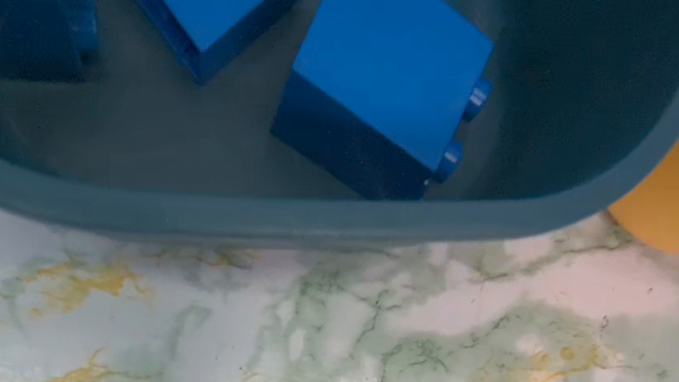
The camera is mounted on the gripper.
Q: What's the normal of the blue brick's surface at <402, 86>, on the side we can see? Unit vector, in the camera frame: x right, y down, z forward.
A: (0.24, -0.29, -0.93)
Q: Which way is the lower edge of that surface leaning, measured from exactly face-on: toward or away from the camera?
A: Toward.
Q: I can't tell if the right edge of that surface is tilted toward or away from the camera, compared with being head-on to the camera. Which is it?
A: Away.
